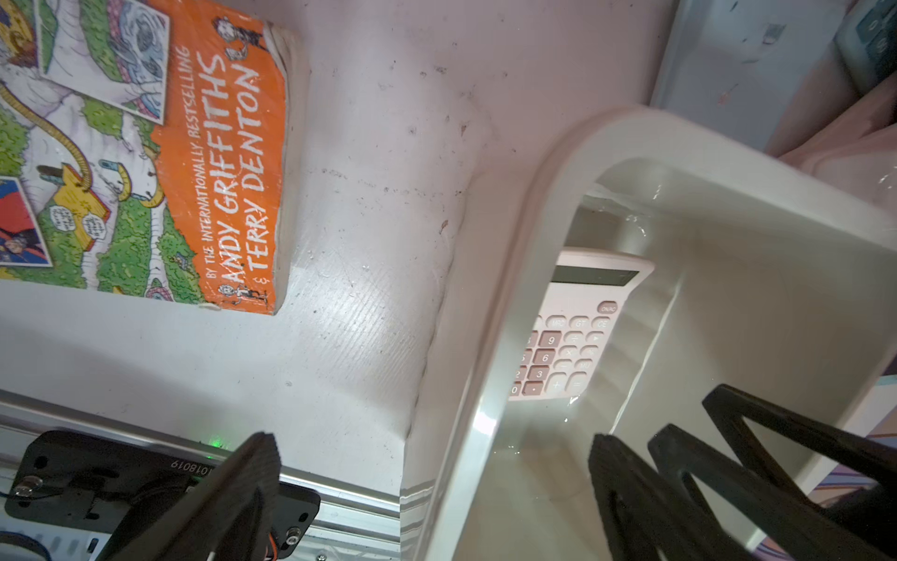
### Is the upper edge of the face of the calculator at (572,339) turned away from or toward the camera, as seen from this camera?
Toward.

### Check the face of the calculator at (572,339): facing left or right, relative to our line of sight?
Right.

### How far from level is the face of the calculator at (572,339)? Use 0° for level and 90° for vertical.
6 deg.

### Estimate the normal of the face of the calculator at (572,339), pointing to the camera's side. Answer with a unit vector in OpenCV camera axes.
x=0.21, y=0.46, z=-0.86

